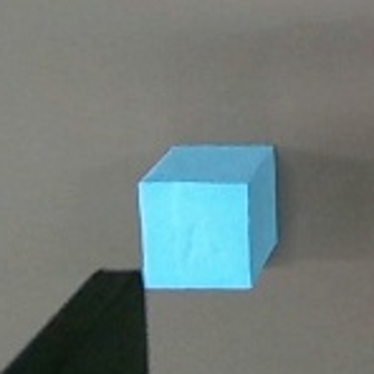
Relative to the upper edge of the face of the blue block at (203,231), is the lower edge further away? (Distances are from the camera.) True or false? True.
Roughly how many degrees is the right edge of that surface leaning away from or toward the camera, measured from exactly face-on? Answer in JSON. {"direction": "toward", "degrees": 16}
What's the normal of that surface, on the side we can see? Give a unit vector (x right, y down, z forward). [-0.27, 0.39, -0.88]
